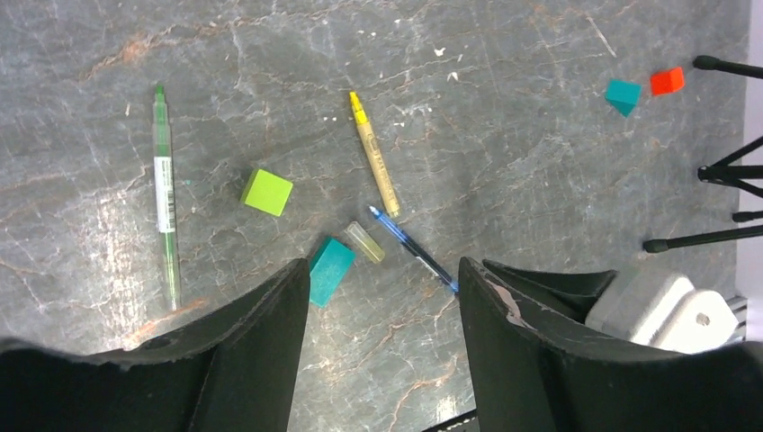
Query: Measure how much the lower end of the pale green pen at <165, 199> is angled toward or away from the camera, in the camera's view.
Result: 3° away from the camera
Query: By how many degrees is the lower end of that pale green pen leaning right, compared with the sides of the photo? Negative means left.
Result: 4
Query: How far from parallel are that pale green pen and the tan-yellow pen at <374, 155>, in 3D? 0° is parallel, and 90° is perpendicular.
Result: 20°
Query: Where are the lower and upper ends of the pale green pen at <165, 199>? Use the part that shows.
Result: <173, 310> and <157, 84>
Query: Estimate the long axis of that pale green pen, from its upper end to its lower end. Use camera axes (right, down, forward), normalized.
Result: (0.01, 0.99, 0.11)
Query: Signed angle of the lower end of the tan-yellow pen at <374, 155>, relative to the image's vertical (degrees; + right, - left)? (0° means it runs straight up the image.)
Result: 20
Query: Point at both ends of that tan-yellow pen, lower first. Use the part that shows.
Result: <395, 216> and <351, 92>
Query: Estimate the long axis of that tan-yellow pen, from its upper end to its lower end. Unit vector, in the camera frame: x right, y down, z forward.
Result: (0.34, 0.92, 0.20)
